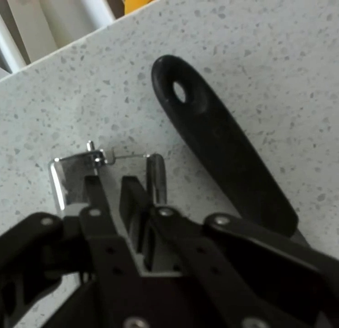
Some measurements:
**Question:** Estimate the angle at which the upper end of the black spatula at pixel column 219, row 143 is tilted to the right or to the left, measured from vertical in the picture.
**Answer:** to the left by 35°

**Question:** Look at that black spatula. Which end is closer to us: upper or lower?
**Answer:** the upper end

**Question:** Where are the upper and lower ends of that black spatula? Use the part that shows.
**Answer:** column 158, row 57 and column 288, row 241

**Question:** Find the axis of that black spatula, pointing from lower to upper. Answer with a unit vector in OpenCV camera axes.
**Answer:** (-0.54, -0.79, -0.30)

